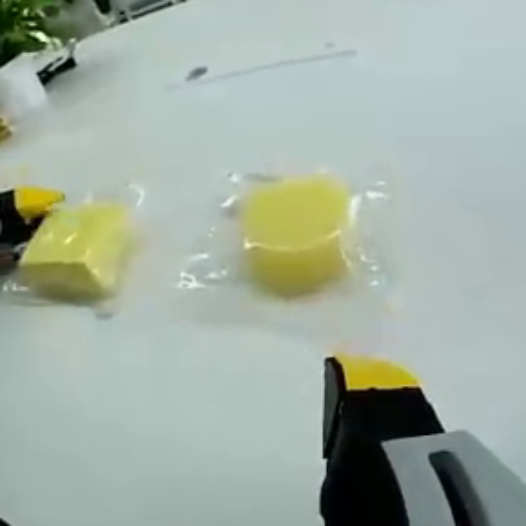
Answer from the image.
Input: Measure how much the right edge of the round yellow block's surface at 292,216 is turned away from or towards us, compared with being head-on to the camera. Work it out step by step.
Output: Normal (right, down, forward): (-0.25, -0.57, -0.79)
Result: 16 degrees towards us
